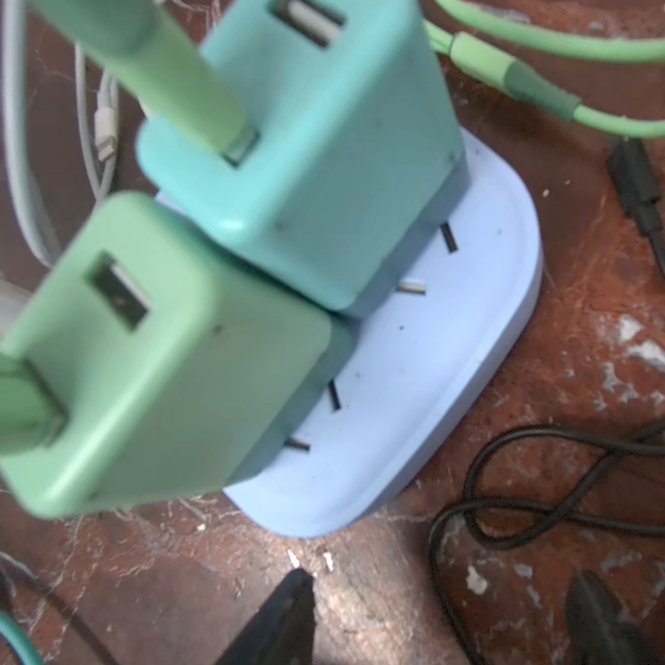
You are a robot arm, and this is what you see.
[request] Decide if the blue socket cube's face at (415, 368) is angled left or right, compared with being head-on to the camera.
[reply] left
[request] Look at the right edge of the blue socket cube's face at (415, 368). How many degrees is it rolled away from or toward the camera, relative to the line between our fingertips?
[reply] toward by 11 deg
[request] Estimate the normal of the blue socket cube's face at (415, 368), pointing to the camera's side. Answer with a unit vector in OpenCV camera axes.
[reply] x=-0.40, y=-0.14, z=-0.91
